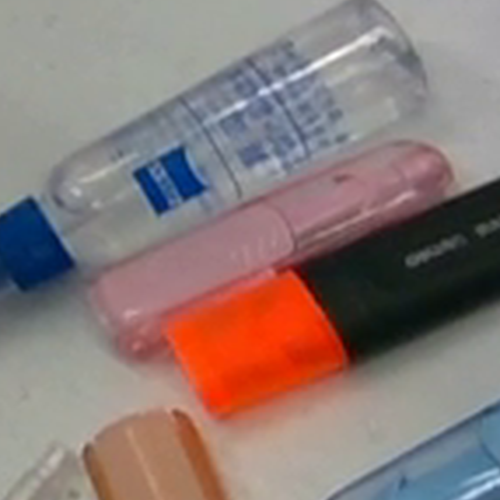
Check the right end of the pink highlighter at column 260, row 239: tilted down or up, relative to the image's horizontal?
Up
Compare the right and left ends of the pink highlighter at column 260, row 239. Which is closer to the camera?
Left
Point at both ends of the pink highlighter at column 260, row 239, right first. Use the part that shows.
column 444, row 154 and column 96, row 316
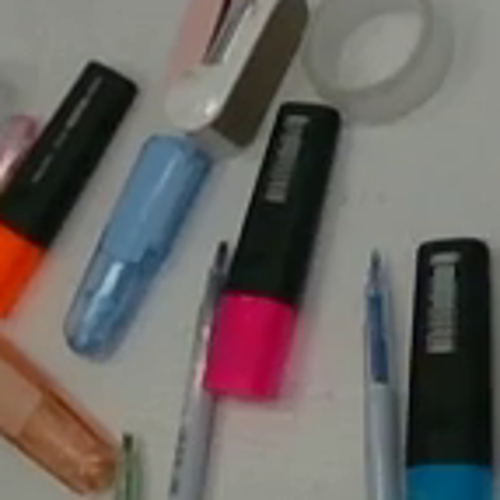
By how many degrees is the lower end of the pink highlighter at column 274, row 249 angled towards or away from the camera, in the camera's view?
14° towards
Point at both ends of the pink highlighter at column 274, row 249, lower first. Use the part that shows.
column 235, row 399 and column 312, row 102
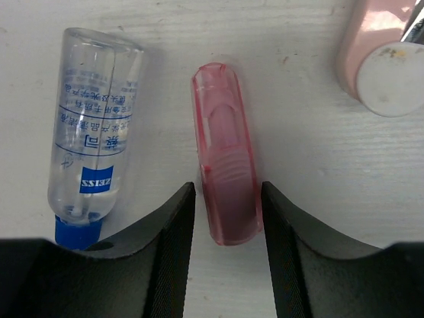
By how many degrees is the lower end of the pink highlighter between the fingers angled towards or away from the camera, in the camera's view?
10° away
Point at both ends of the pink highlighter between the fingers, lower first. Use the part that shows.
column 239, row 244 and column 212, row 62
